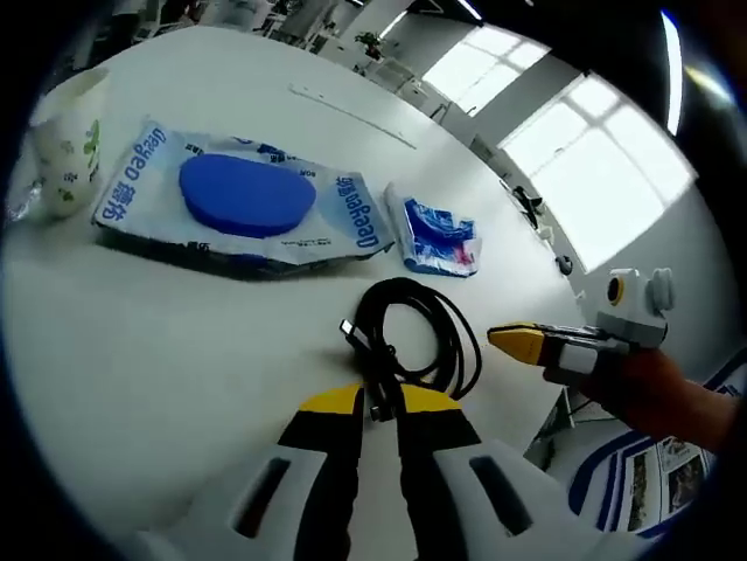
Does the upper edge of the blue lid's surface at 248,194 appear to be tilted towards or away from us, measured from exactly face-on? Away
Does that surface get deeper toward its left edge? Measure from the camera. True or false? False
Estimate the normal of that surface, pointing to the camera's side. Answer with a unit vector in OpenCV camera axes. [0.56, -0.48, -0.68]
